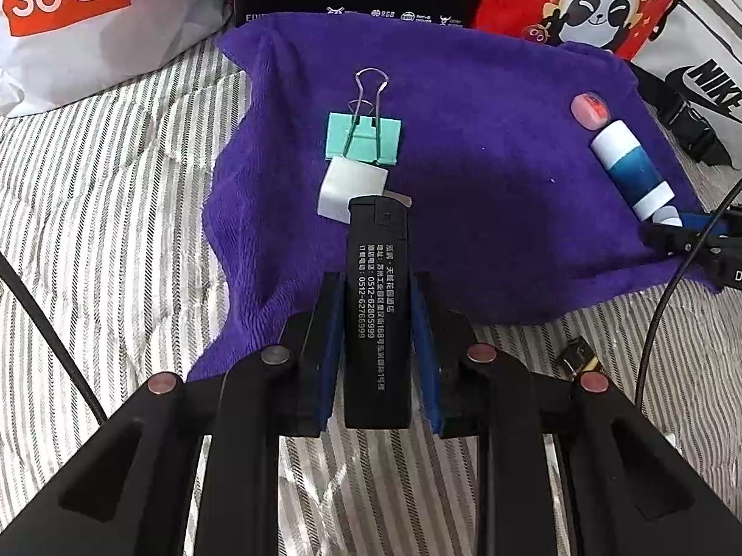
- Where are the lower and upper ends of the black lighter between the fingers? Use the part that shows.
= (x=373, y=429) and (x=380, y=187)
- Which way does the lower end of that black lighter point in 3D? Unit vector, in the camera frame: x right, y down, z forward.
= [-0.03, 0.97, -0.23]
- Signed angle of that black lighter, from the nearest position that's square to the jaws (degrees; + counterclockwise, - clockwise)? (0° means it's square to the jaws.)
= -2
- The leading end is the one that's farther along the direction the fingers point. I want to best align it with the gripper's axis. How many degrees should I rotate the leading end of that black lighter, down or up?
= Turn it 48° down
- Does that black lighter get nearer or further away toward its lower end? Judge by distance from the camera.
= Nearer
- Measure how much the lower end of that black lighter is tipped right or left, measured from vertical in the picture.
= 2° left
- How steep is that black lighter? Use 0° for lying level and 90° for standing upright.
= 6°
